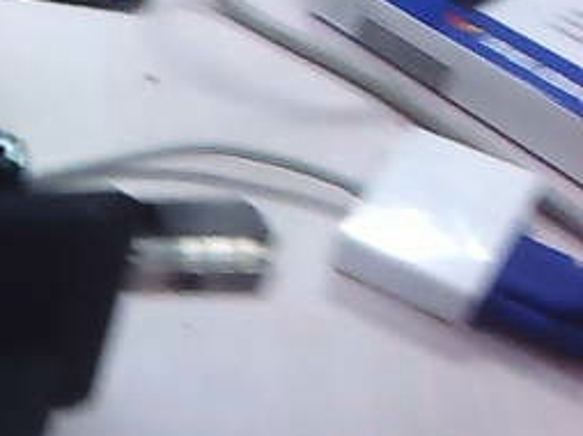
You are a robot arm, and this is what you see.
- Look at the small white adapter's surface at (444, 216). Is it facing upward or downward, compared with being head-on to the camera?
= upward
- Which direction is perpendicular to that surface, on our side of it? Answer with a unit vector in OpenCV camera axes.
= [0.15, -0.68, -0.72]
